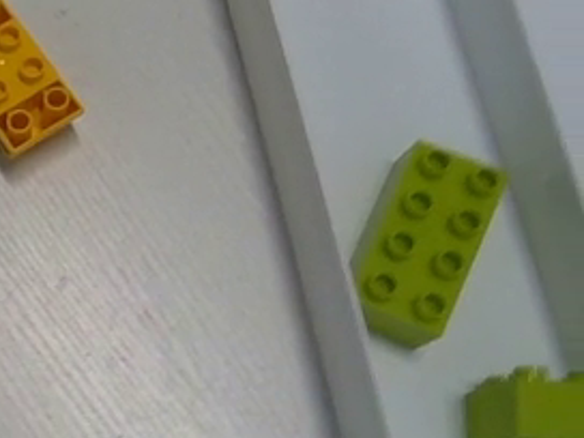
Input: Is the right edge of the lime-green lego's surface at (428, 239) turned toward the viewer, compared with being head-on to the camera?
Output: No
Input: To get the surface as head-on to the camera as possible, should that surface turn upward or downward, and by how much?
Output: Turn it downward by 21 degrees
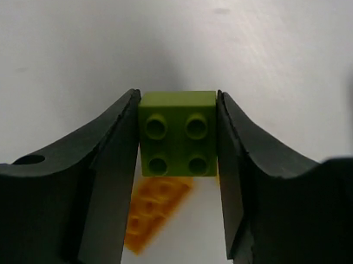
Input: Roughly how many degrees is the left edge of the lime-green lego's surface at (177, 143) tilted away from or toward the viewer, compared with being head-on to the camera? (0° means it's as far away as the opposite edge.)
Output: Away from the viewer by 3 degrees
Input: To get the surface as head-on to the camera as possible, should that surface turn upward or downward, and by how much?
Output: Turn it upward by 28 degrees
